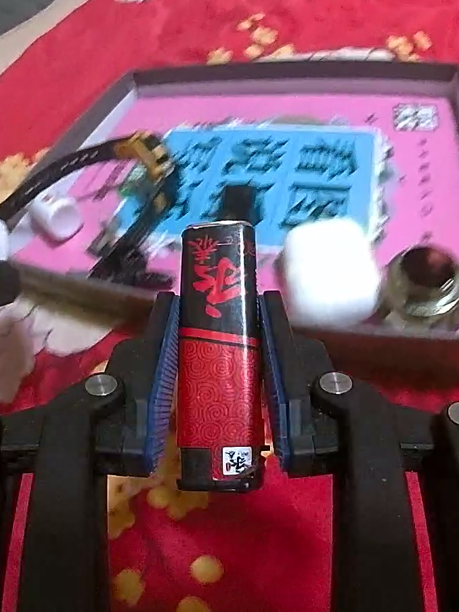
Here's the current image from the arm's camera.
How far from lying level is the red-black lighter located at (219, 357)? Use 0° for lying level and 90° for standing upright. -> 11 degrees.
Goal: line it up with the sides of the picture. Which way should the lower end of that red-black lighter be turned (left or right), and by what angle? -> 0 degrees.
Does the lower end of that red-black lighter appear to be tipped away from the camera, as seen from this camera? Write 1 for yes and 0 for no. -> 0
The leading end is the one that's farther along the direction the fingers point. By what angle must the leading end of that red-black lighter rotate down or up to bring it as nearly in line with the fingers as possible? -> Turn it 42 degrees down.
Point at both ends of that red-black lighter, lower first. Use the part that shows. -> (220, 492) and (218, 221)
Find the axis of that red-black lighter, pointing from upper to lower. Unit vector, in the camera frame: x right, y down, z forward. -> x=0.01, y=0.95, z=-0.32
